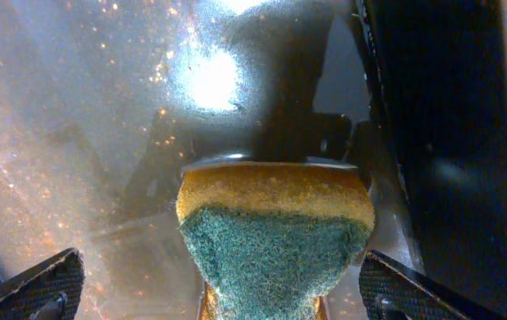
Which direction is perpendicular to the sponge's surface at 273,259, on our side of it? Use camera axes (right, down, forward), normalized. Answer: [0.01, 0.34, -0.94]
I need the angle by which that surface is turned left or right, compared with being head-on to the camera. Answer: 4 degrees right
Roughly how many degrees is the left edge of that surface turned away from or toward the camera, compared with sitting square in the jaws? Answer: 5 degrees away
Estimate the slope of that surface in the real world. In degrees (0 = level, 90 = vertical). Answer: 3 degrees
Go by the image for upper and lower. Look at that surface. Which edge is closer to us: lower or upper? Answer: upper
